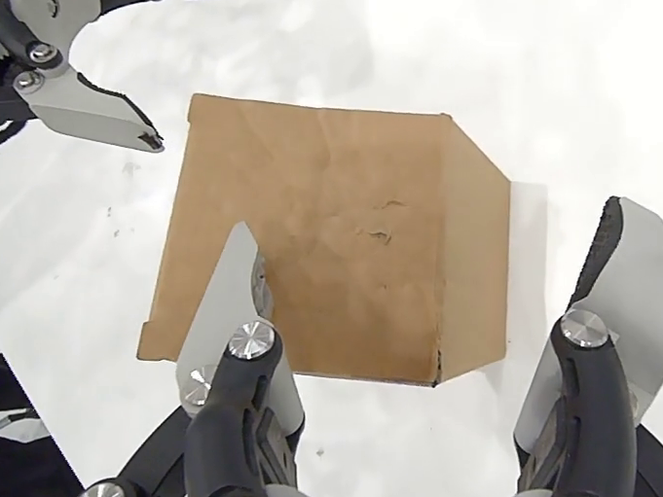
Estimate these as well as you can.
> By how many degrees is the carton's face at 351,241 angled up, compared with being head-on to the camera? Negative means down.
6
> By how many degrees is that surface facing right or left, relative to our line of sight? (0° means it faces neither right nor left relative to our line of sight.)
7 degrees left
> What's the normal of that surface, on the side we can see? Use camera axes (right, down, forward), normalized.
x=-0.16, y=-0.09, z=-0.98
